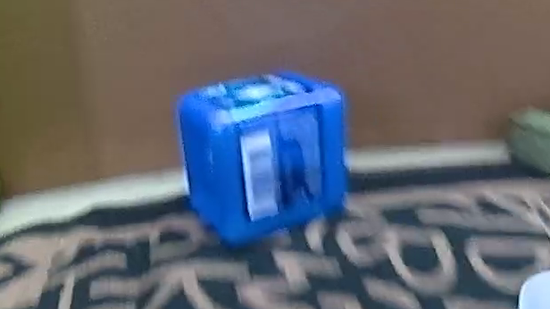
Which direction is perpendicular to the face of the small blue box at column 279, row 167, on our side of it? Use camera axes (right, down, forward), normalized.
x=0.40, y=0.25, z=-0.88
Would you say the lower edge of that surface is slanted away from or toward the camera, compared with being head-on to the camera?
Away
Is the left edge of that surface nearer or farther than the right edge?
Nearer
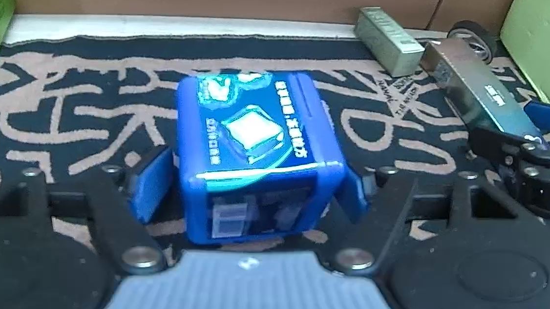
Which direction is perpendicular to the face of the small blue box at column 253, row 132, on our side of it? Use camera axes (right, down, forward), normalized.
x=0.13, y=-0.55, z=-0.83
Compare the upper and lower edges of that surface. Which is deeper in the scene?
Upper
